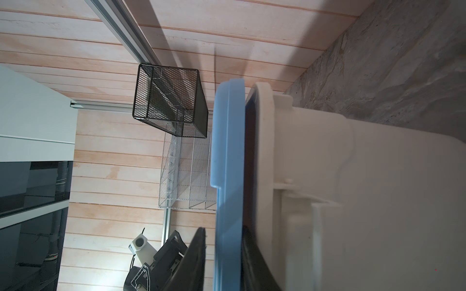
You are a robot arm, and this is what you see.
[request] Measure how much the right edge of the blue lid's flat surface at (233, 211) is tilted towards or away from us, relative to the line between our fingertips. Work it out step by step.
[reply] Normal (right, down, forward): [0.09, -0.11, -0.99]
Line between the fingertips: [1.00, 0.00, 0.08]
Result: Away from us by 1 degree
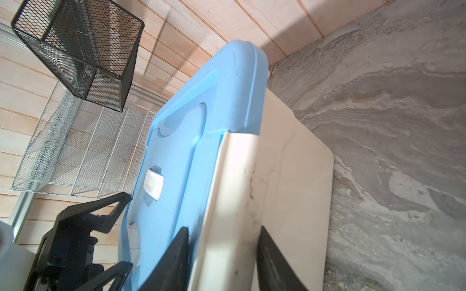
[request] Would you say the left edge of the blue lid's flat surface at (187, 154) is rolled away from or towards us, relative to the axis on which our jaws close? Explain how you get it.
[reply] Normal (right, down, forward): [-0.78, -0.26, -0.56]
Line between the fingertips: [1.00, 0.00, 0.08]
Result: Away from us
